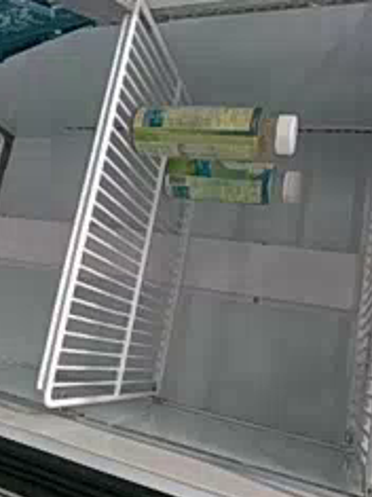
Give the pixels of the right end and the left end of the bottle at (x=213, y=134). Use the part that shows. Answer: (x=296, y=137) and (x=133, y=131)
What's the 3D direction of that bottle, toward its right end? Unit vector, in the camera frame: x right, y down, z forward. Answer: (0.96, 0.13, -0.25)
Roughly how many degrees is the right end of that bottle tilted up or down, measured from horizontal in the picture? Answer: 2° down
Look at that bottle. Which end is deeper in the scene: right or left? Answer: left
